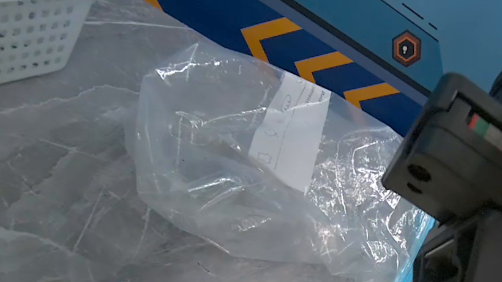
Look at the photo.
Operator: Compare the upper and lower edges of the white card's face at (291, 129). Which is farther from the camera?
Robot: the upper edge
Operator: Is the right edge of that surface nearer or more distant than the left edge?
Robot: more distant
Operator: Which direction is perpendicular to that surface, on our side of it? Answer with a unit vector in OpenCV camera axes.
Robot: x=0.25, y=-0.54, z=-0.81
